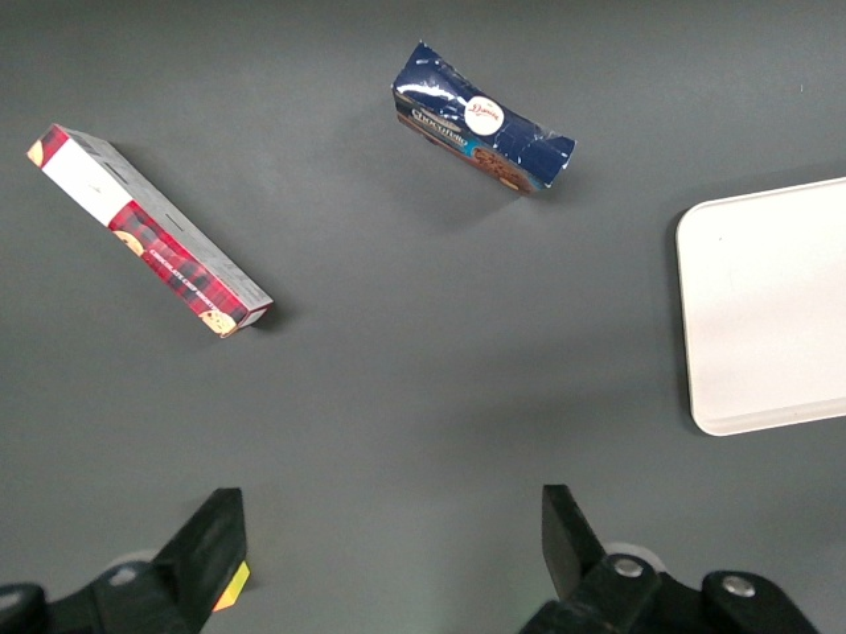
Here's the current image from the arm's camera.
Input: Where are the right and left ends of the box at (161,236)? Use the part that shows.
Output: (250,325) and (49,127)
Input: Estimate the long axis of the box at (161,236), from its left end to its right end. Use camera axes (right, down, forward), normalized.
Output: x=0.70, y=0.71, z=0.06
